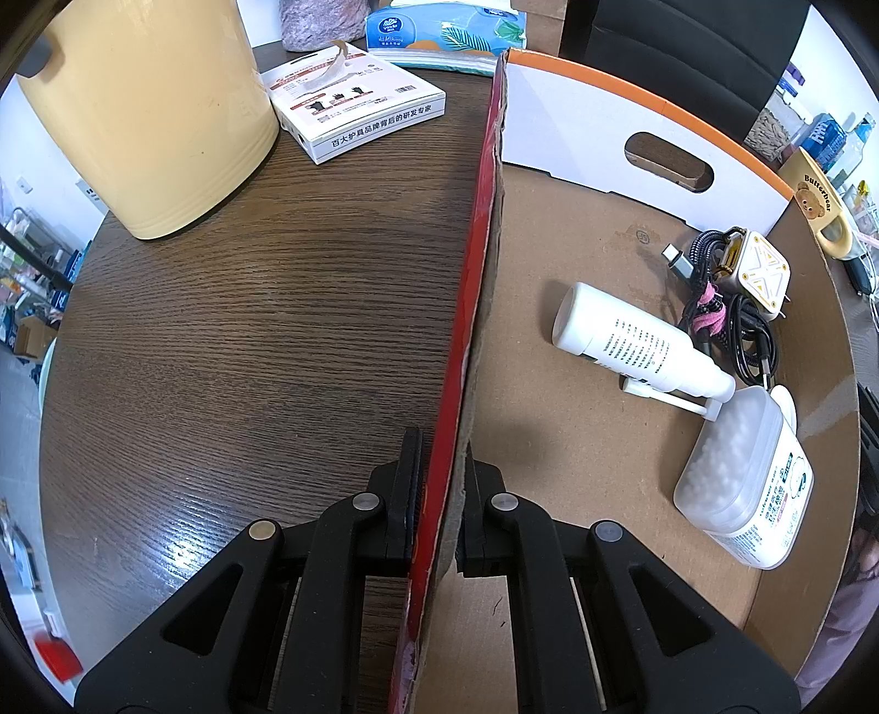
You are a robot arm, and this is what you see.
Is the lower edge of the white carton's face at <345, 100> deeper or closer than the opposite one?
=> closer
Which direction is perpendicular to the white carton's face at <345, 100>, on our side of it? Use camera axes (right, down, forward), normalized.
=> (0.05, -0.27, -0.96)
